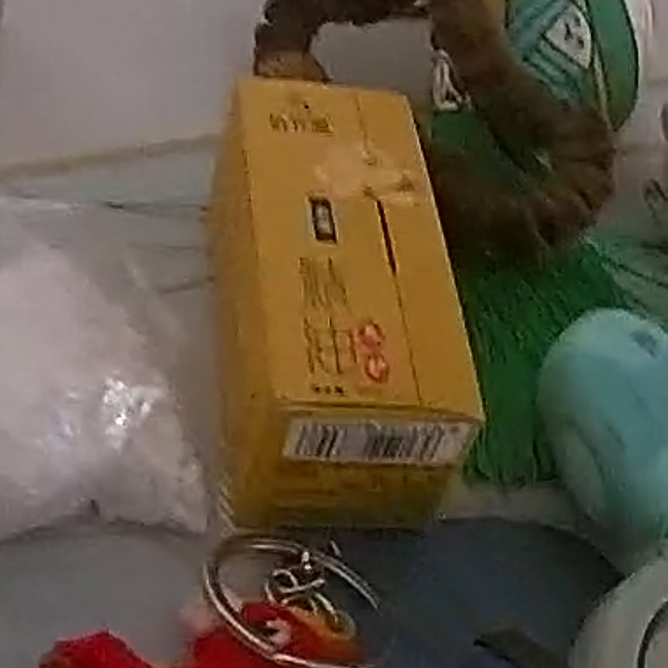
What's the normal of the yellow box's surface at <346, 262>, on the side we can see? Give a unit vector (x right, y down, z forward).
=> (0.20, -0.63, -0.75)
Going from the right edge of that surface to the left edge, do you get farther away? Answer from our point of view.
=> no
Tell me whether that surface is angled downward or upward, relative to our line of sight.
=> upward
